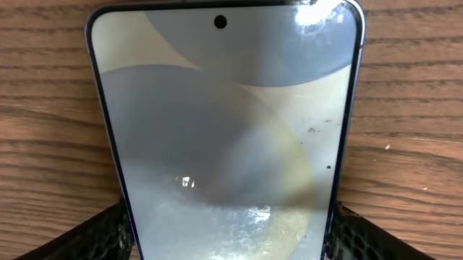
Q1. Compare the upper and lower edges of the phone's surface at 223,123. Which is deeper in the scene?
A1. Lower

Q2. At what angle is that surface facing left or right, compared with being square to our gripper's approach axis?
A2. 2 degrees left

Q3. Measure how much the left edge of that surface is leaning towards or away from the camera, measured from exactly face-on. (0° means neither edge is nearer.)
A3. 4 degrees away

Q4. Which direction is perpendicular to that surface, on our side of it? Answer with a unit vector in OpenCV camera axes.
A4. x=-0.03, y=0.36, z=-0.93

